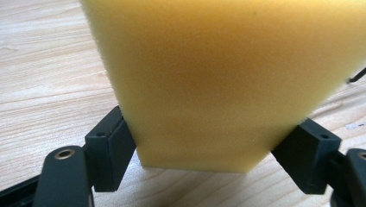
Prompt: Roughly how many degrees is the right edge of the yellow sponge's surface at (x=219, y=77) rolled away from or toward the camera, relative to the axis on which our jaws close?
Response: 3° toward

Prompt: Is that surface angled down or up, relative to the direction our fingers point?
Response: down

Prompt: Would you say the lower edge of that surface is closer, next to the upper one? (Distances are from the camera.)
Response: no

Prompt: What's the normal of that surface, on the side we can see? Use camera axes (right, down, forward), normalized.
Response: (-0.06, 0.80, -0.60)

